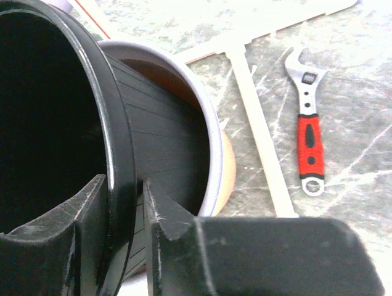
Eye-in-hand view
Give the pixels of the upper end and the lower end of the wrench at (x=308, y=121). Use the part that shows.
(x=302, y=46) and (x=313, y=195)
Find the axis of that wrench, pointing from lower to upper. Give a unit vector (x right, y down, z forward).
(0.01, -0.98, 0.21)
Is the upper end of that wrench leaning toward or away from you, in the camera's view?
Away.
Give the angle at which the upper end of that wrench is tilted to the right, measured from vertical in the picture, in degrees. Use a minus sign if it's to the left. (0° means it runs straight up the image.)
-4
